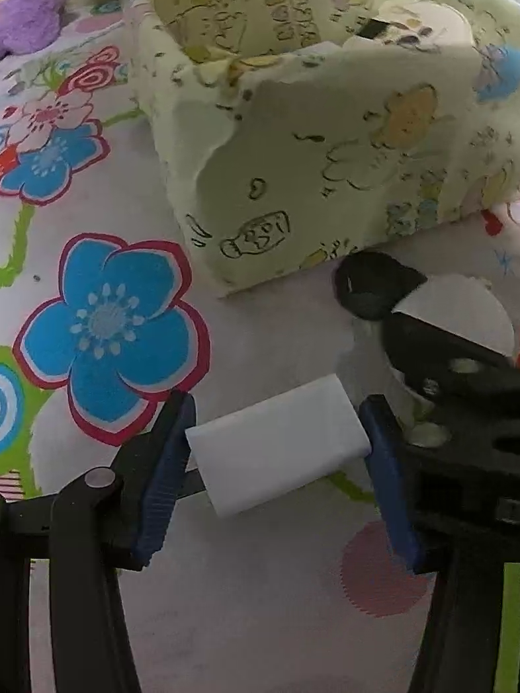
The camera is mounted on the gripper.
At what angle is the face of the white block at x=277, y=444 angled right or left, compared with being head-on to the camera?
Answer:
right by 3 degrees
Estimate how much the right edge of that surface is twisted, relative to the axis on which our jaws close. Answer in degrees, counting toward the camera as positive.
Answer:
-1
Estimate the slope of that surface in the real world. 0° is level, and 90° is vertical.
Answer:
1 degree
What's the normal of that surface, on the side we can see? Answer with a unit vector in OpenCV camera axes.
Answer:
(0.00, -0.37, -0.93)
